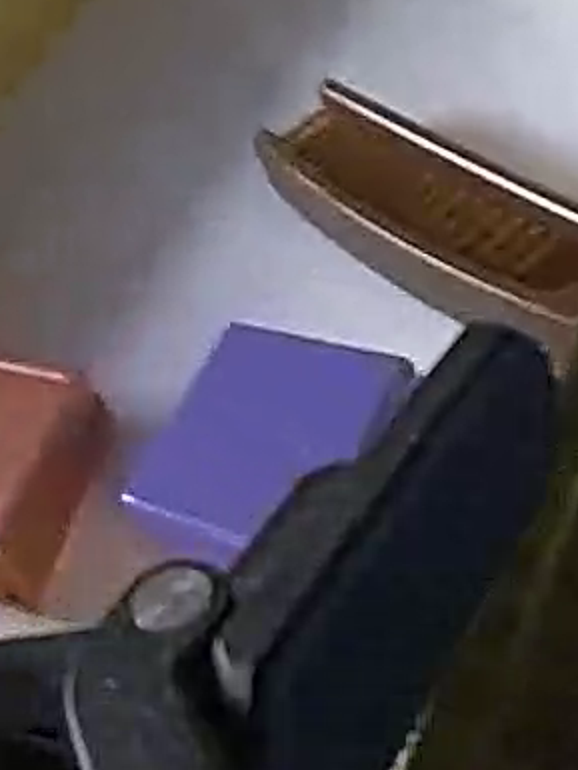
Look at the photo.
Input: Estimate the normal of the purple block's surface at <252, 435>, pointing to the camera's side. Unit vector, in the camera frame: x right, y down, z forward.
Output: [-0.36, -0.64, -0.67]
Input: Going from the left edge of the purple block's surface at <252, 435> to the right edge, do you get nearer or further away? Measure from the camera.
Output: nearer
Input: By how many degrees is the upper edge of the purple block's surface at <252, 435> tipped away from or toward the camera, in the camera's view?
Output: away from the camera by 42°
